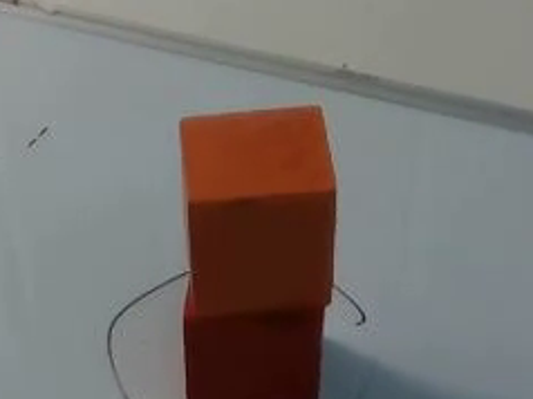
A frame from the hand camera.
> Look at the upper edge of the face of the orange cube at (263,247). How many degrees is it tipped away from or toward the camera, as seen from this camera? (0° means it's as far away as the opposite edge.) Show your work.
Normal (right, down, forward): [0.02, 0.57, -0.82]
Result: toward by 36°
